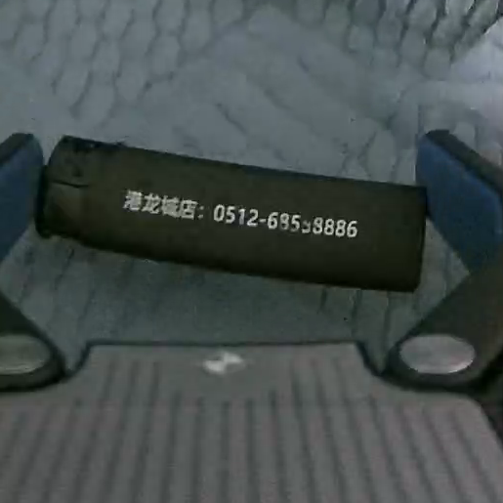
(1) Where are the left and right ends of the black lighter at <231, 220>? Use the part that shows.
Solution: <39, 180> and <424, 248>
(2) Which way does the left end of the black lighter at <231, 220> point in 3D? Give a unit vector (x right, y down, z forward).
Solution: x=-0.98, y=-0.18, z=0.02
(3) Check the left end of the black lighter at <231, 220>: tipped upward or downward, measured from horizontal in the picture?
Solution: up
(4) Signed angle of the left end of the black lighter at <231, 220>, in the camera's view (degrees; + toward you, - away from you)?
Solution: -4
